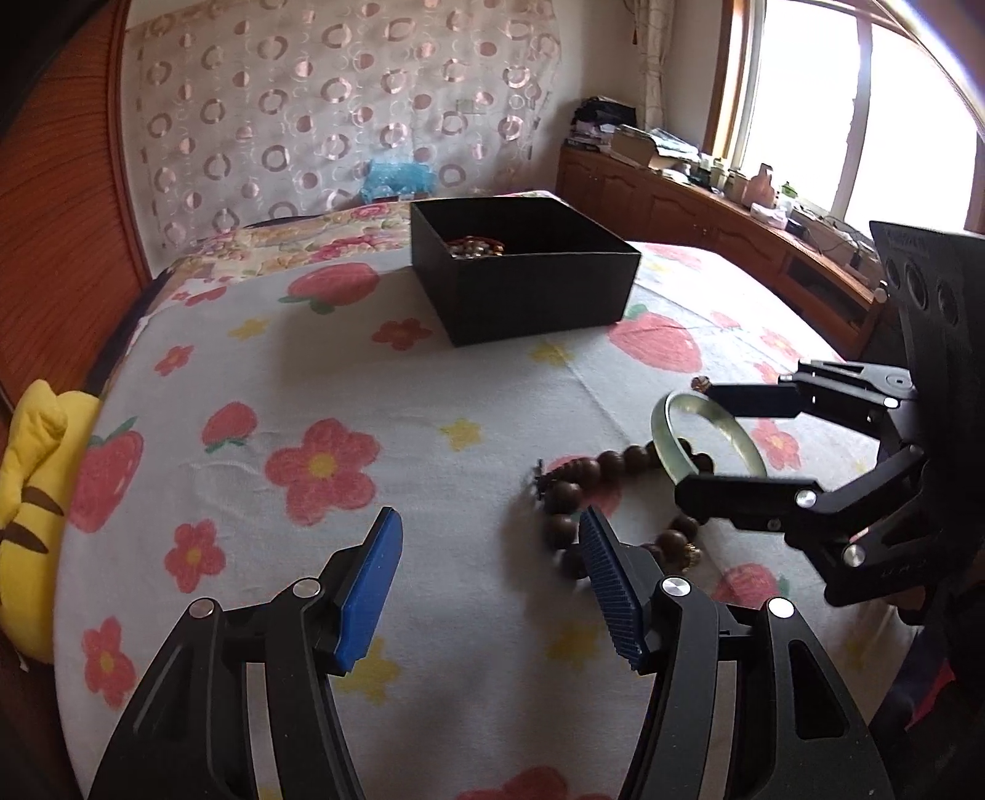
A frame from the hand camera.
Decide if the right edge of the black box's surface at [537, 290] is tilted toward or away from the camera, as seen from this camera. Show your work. Normal (right, down, forward): (0.36, 0.68, -0.64)
Result: away
